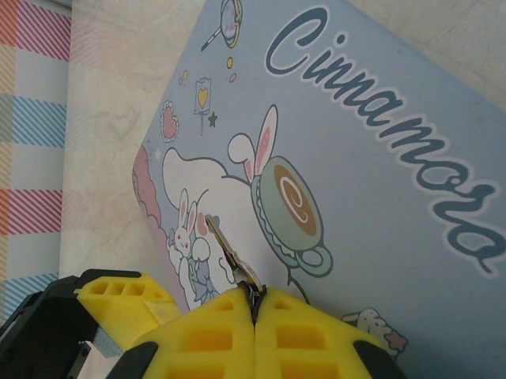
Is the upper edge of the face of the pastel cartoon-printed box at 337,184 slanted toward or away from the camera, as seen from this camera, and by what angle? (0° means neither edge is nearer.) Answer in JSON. {"direction": "away", "degrees": 2}
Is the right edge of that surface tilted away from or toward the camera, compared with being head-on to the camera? toward
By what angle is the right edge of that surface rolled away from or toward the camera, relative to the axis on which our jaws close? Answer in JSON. {"direction": "toward", "degrees": 45}
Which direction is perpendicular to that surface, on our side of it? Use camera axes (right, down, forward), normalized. (-0.71, -0.02, -0.70)
